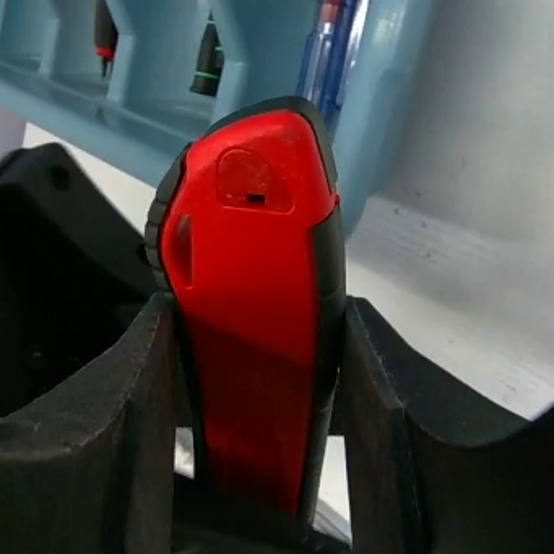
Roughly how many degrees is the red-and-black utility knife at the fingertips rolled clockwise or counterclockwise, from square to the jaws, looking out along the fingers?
Counterclockwise by 3°
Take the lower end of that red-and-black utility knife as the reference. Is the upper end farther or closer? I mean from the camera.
Closer
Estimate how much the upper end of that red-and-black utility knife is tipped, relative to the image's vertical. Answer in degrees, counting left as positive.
4
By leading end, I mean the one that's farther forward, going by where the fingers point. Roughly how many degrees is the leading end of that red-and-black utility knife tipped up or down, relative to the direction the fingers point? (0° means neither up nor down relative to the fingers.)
Up by 65°
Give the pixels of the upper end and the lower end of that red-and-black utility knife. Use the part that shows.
(241, 100) and (270, 521)
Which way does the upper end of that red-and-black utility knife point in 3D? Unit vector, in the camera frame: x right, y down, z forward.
x=-0.04, y=-0.87, z=-0.49
